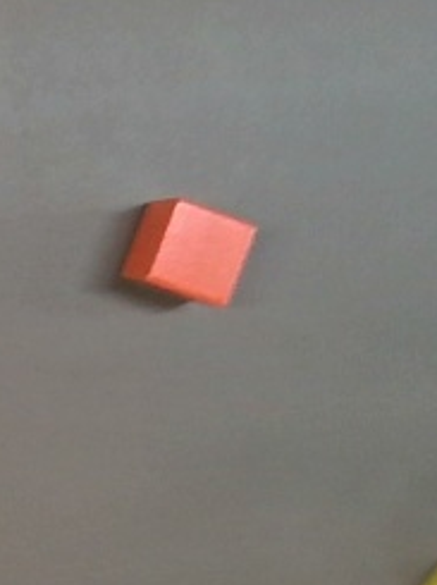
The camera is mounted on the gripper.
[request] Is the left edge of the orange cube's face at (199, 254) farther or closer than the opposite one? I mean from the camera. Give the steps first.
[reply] Normal (right, down, forward): (0.42, 0.03, -0.91)
Result: Closer.
